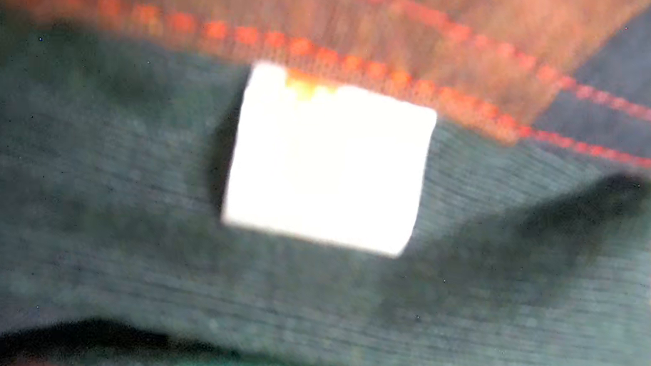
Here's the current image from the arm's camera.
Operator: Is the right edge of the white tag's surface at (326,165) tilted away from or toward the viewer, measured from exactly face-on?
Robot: away
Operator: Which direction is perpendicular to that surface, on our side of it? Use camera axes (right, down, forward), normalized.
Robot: (0.21, -0.04, -0.98)
